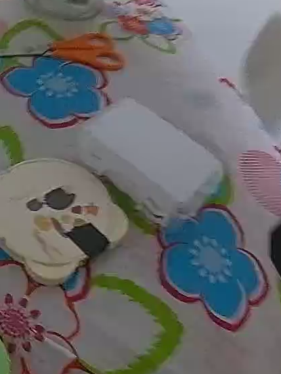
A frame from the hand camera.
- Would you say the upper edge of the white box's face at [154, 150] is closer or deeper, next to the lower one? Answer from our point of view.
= deeper
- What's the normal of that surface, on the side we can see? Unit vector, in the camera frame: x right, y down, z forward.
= [0.27, -0.65, -0.71]
